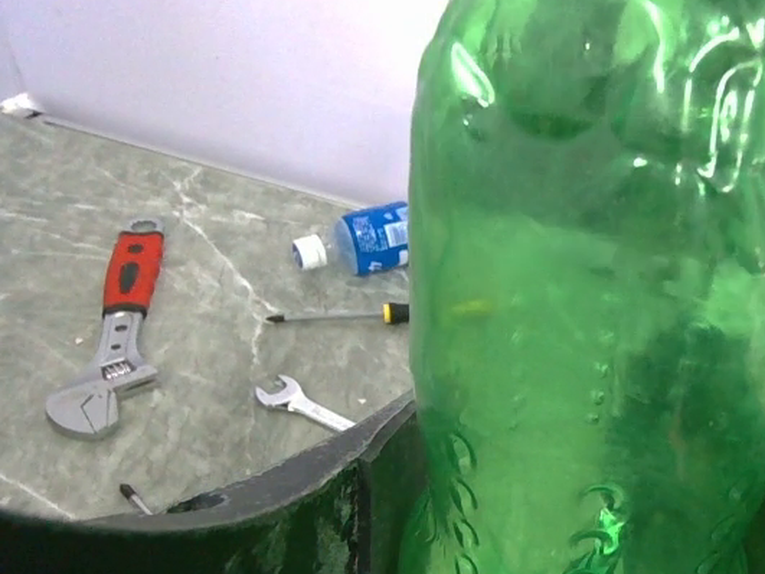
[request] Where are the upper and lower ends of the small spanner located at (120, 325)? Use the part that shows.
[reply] (149, 217) and (89, 439)
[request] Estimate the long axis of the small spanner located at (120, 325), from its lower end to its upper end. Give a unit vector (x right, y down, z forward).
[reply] [-0.07, -0.67, 0.74]
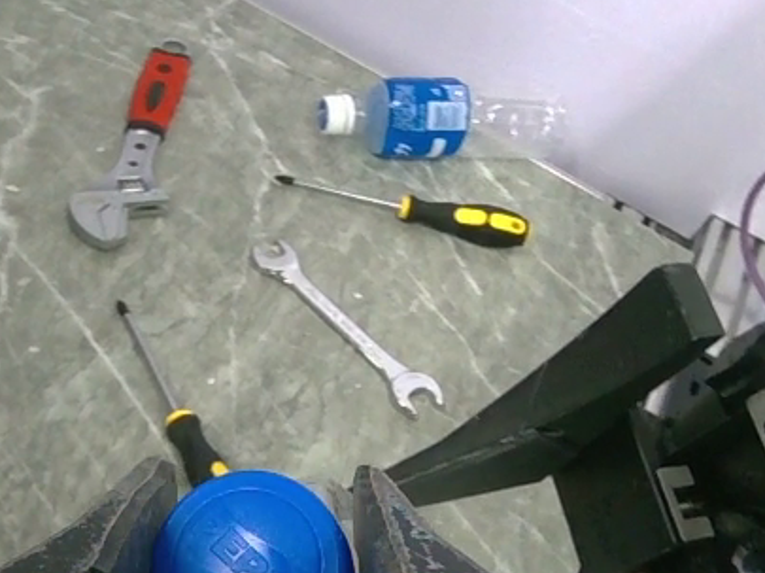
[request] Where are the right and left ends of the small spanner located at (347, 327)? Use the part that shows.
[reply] (435, 411) and (259, 243)
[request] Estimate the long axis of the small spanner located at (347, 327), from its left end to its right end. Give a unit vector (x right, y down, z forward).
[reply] [0.70, 0.65, -0.29]
